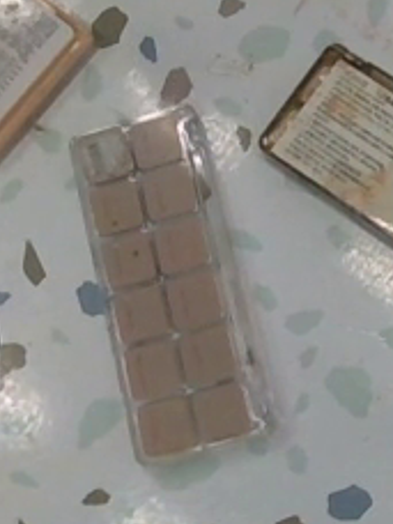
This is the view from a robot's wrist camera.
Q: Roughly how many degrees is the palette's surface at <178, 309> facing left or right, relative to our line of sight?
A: left by 14 degrees
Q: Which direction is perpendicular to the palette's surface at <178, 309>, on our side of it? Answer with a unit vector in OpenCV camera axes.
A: x=-0.22, y=-0.15, z=-0.96
